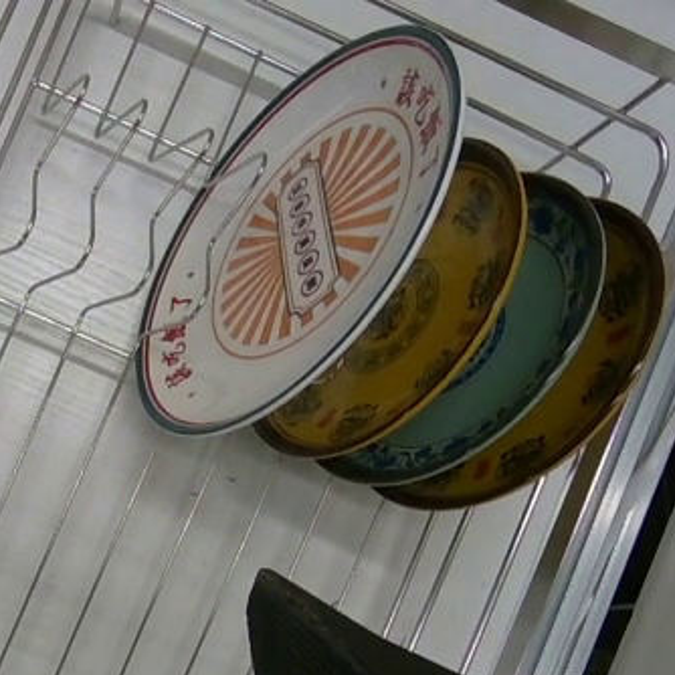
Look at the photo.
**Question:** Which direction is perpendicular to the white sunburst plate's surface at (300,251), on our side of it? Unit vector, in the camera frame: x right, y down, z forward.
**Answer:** (-0.68, -0.44, -0.59)

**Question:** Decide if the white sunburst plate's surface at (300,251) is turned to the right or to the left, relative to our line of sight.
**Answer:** left

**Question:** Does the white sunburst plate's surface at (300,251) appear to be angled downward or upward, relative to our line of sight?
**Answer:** up

